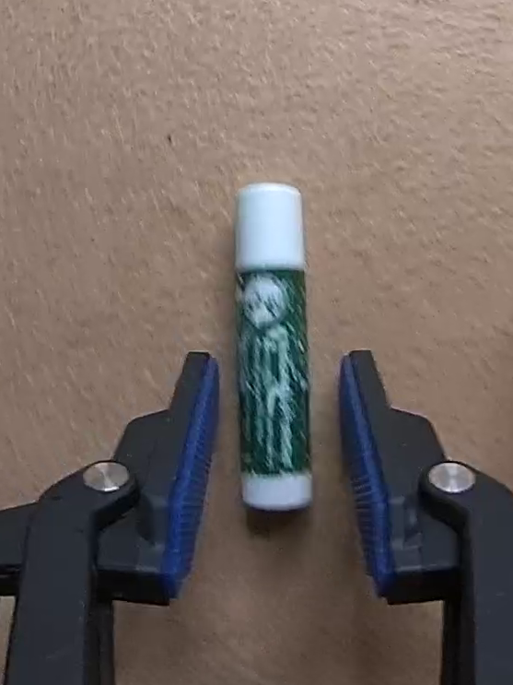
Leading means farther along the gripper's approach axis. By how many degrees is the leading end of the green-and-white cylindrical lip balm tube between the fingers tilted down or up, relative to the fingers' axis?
60 deg up
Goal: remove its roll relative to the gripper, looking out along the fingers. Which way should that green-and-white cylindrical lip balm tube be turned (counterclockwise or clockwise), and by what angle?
Turn it 1 deg clockwise
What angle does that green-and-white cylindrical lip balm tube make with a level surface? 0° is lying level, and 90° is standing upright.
2 deg
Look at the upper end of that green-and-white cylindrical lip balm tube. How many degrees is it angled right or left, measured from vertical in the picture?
1 deg left
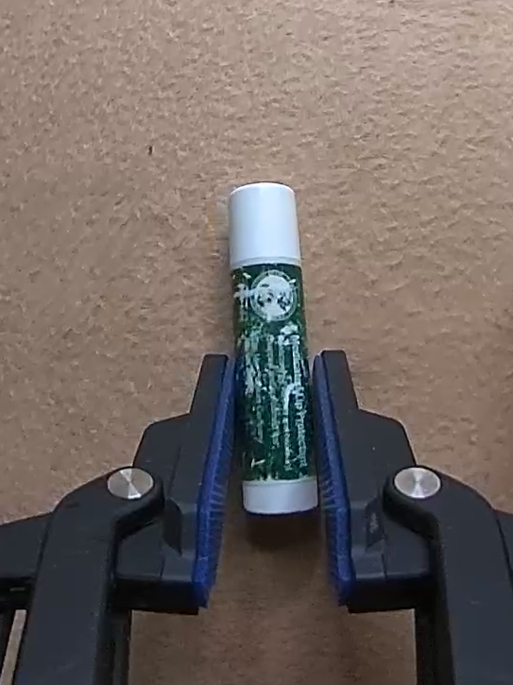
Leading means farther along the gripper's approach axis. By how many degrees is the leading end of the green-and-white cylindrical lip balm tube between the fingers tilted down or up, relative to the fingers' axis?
55 deg up
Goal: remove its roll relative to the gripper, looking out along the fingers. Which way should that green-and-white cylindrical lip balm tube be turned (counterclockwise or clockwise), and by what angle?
Turn it 5 deg clockwise
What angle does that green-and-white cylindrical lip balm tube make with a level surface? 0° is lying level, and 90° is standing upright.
2 deg
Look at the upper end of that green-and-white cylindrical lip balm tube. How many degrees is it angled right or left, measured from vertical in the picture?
4 deg left
